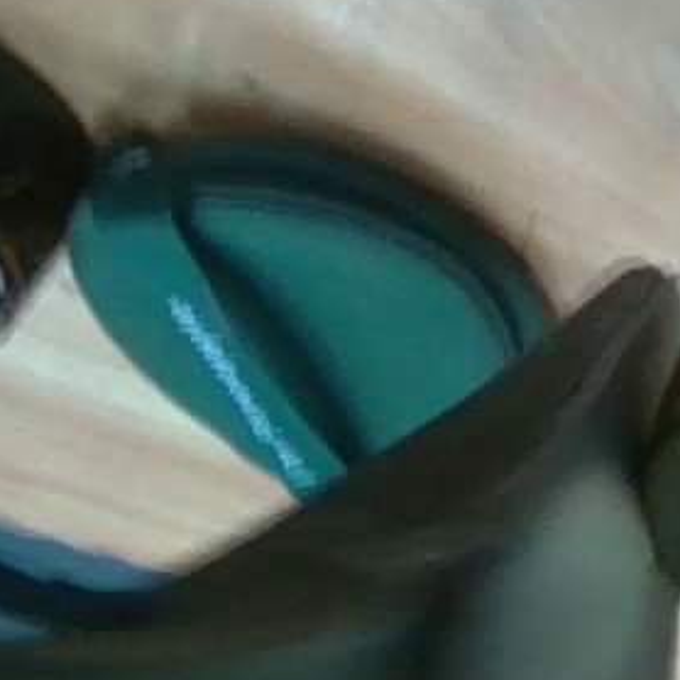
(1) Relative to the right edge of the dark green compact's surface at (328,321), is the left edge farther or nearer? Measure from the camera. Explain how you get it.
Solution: Normal (right, down, forward): (-0.18, 0.68, -0.72)
Result: farther
